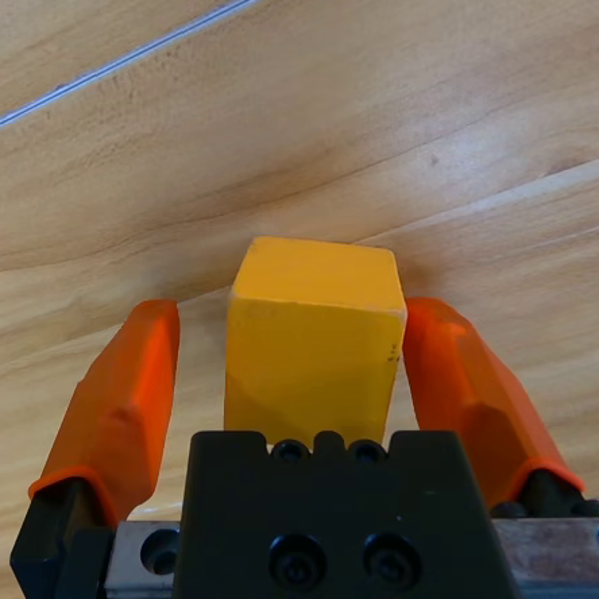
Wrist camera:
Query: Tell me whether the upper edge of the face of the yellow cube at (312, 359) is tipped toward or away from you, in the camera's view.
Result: Toward me
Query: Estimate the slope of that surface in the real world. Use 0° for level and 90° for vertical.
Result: 4 degrees
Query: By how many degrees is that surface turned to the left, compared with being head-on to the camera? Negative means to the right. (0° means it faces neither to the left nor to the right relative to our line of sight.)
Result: 2
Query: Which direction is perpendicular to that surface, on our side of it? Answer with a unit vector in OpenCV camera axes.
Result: (-0.05, 0.39, -0.92)
